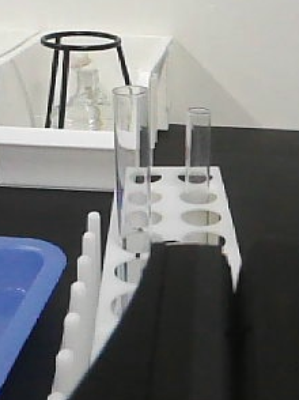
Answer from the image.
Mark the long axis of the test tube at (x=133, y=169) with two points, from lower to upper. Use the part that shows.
(x=134, y=254) and (x=132, y=86)
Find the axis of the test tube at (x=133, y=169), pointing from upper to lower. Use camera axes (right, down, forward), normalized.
x=0.01, y=0.92, z=0.40
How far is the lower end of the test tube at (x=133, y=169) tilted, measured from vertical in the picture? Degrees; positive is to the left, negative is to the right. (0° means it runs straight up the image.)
-1
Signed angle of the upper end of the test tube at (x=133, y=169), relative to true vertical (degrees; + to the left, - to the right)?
1
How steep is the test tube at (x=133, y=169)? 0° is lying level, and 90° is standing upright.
89 deg
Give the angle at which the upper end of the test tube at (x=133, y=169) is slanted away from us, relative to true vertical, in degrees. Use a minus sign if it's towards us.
1
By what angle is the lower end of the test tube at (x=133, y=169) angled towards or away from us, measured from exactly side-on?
away from us by 21 deg
